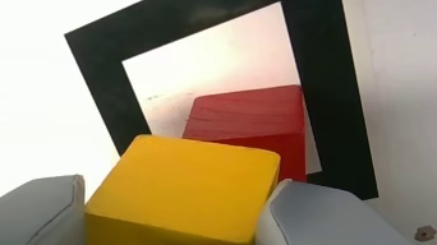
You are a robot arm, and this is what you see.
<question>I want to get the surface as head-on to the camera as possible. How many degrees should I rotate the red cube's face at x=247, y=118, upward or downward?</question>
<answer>turn it downward by 65°</answer>
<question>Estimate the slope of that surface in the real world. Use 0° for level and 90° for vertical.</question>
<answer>89°</answer>
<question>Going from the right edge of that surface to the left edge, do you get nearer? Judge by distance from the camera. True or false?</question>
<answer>false</answer>
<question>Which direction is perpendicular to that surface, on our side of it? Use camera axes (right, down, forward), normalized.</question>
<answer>(-0.10, -0.90, -0.43)</answer>
